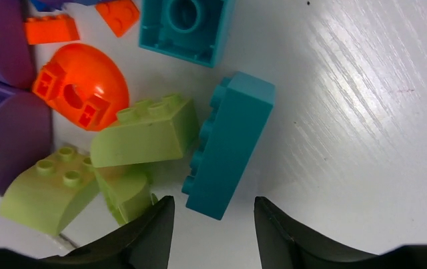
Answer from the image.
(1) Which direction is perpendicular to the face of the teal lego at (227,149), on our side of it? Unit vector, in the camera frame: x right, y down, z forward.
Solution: (-0.21, 0.37, -0.90)
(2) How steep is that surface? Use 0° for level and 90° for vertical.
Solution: 1 degree
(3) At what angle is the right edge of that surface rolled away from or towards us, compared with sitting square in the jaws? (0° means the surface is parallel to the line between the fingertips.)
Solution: towards by 12 degrees
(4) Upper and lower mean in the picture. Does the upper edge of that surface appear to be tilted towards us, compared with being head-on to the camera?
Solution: yes
